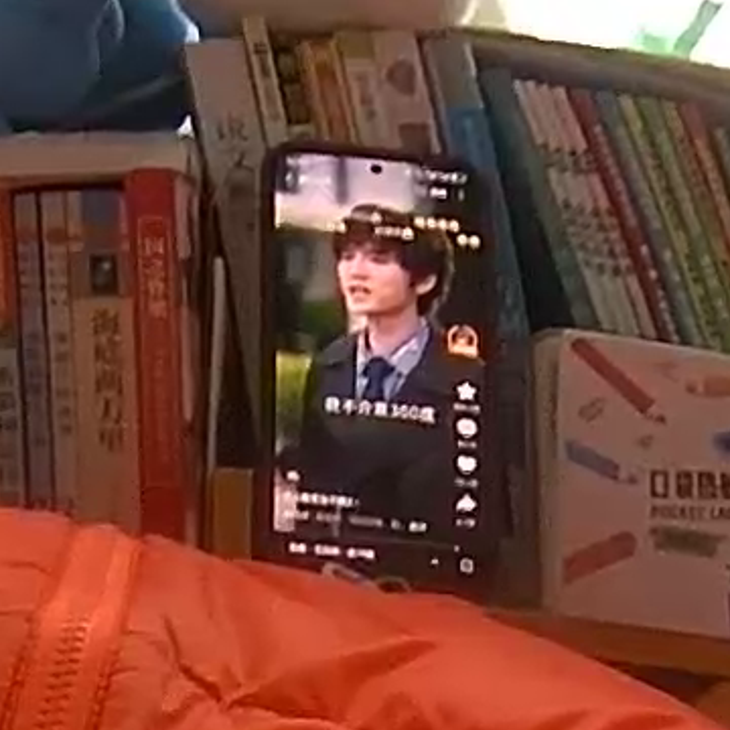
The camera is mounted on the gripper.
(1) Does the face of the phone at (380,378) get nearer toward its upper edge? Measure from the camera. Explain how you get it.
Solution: Normal (right, down, forward): x=0.13, y=-0.33, z=-0.93
Result: Nope
